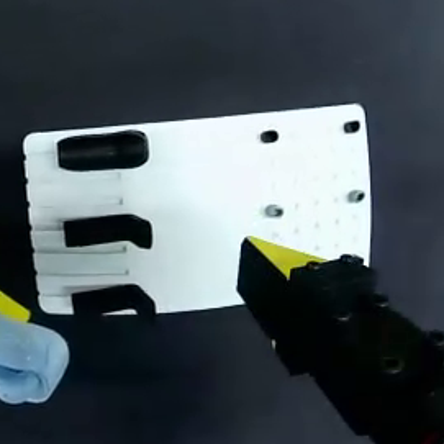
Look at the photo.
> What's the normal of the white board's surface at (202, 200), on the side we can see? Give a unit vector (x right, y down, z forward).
[0.18, 0.18, -0.97]
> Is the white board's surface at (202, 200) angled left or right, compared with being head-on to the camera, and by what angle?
7° right
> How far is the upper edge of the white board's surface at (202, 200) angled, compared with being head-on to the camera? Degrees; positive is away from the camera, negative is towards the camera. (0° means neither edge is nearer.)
-7
